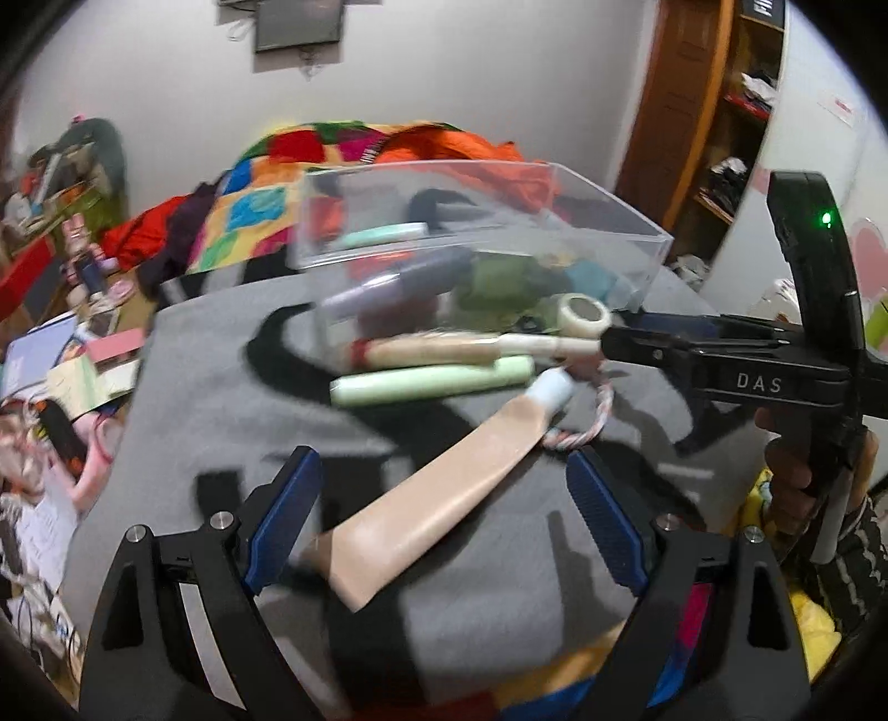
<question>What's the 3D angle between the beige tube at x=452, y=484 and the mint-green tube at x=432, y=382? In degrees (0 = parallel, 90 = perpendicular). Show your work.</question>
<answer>Ends: right x=569, y=376; left x=325, y=580
Axis, left to right (right, down, forward): [0.73, -0.48, 0.48]
Other ends: right x=534, y=369; left x=330, y=394
Other axis, left to right: [0.98, -0.11, 0.17]
Result: 31°</answer>
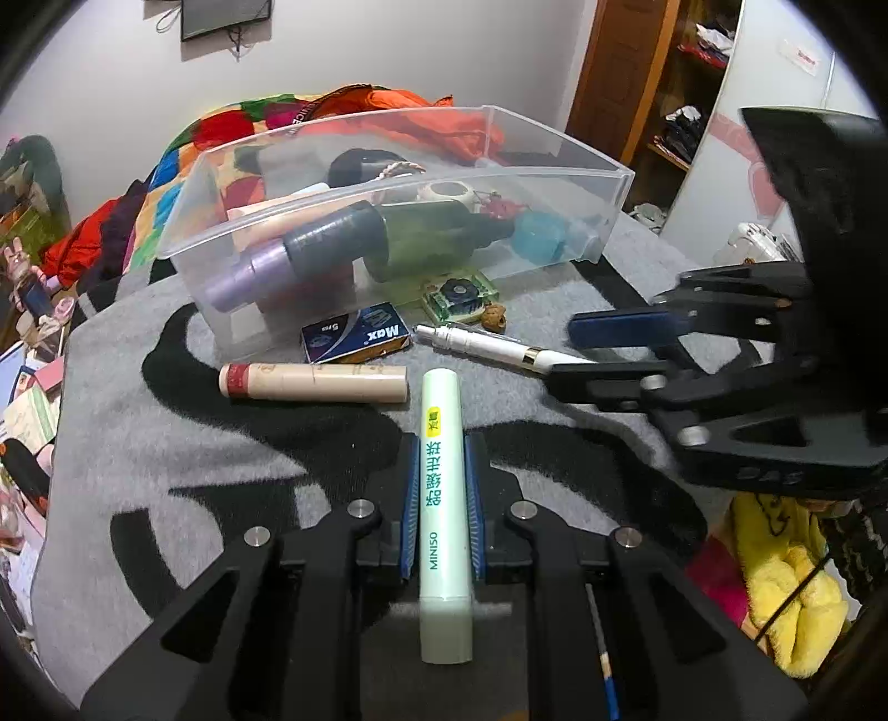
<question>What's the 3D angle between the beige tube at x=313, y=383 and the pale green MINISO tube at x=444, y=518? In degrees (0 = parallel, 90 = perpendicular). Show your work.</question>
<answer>Ends: right x=408, y=387; left x=218, y=379
Axis, left to right (right, down, forward): [0.99, 0.03, 0.14]
Other ends: upper x=439, y=368; lower x=449, y=664
Other axis, lower to upper: [-0.03, -0.69, 0.72]
Result: 87°</answer>
